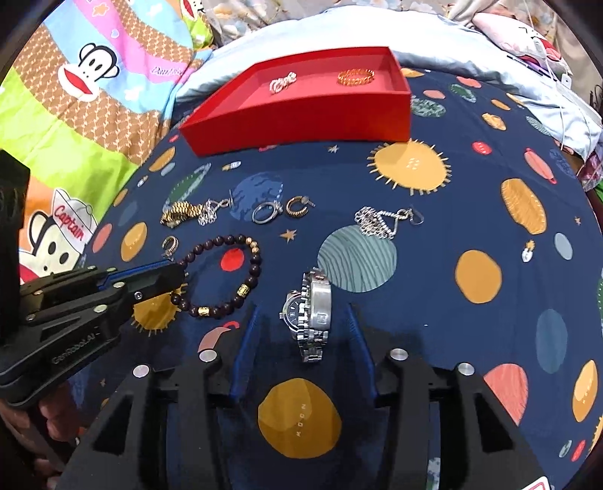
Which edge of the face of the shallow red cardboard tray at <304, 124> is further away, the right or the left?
left
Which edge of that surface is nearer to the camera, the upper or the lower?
upper
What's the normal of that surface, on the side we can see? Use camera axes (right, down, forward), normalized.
(-0.21, 0.87, -0.45)
